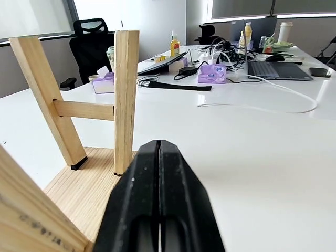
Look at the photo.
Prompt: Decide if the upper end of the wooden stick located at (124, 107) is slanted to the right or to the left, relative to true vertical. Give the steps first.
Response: Ends: upper (127, 29); lower (121, 174)
Axis, lower to upper (right, down, forward): (0.17, -0.89, -0.42)
Up: (-0.05, -0.85, -0.53)
Result: Right

